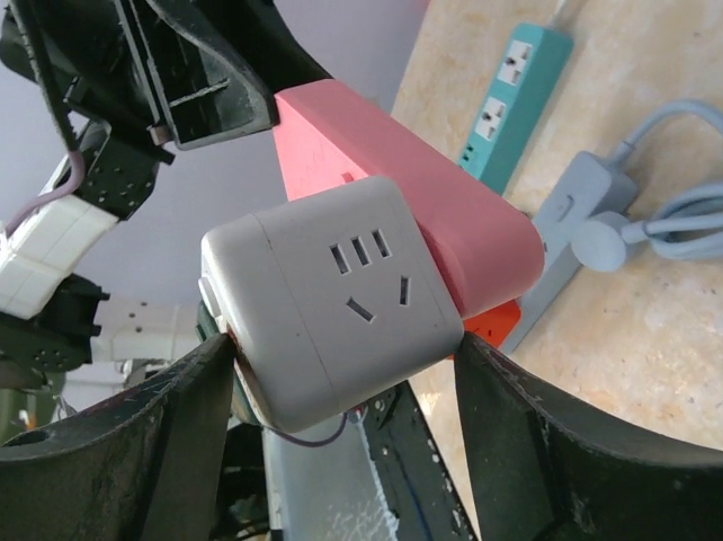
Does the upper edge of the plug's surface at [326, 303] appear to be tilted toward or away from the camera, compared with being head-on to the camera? Away from the camera.
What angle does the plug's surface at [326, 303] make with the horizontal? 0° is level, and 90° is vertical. 78°.
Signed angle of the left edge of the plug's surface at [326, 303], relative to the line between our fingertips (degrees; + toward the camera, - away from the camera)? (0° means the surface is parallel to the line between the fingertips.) 11
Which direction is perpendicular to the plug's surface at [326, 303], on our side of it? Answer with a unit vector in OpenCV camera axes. x=0.20, y=-0.26, z=-0.94
